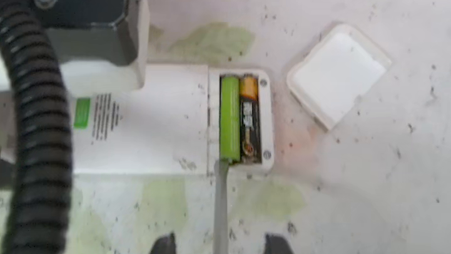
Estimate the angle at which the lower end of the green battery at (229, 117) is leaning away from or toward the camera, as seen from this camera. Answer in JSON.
{"direction": "toward", "degrees": 19}

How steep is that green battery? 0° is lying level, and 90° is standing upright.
1 degree

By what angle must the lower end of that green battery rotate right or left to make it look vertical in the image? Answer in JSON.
{"turn": "left", "degrees": 1}

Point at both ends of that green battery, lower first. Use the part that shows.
(230, 162) and (229, 75)

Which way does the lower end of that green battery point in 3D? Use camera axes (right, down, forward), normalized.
x=0.01, y=0.95, z=-0.31

